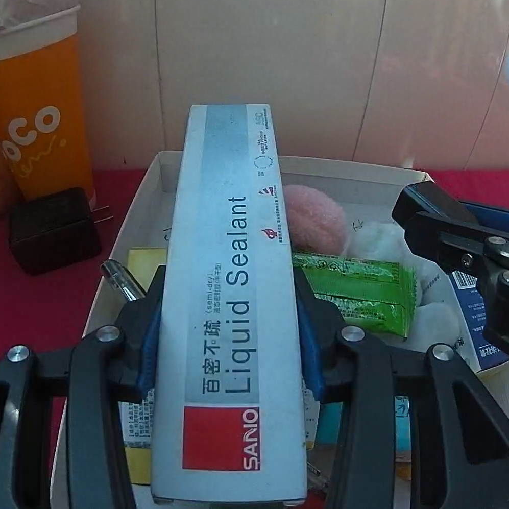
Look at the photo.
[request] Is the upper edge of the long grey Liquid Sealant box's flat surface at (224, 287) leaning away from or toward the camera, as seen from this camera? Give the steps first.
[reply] Normal (right, down, forward): (0.04, -0.50, -0.87)
Result: away from the camera
